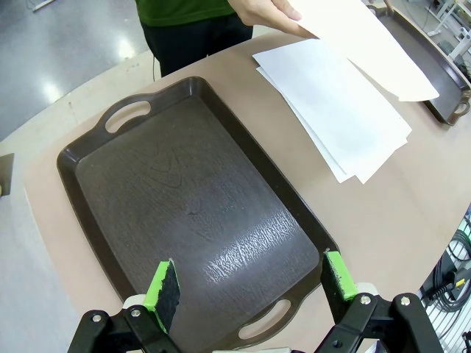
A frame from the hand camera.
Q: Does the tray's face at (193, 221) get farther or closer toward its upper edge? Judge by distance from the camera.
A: farther
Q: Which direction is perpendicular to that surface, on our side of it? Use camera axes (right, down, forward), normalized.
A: x=0.10, y=-0.35, z=-0.93
